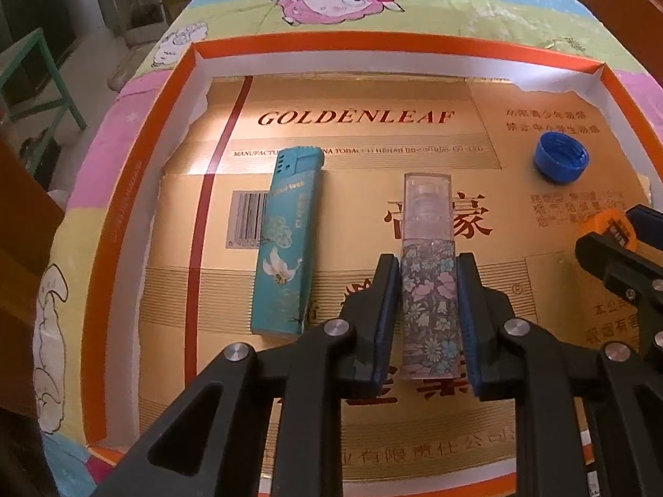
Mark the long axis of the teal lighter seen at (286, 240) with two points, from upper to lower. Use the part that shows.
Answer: (300, 143) and (281, 337)
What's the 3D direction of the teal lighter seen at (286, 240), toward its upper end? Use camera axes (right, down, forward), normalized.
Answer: (0.05, -0.94, 0.33)
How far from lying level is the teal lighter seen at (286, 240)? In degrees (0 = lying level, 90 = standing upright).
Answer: 6 degrees
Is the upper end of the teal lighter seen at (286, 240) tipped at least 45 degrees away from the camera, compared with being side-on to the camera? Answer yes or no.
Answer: no
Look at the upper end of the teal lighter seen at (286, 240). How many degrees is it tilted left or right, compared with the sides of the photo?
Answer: 6 degrees right
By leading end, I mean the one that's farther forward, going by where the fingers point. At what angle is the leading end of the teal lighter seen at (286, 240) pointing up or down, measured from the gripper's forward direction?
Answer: 43 degrees up
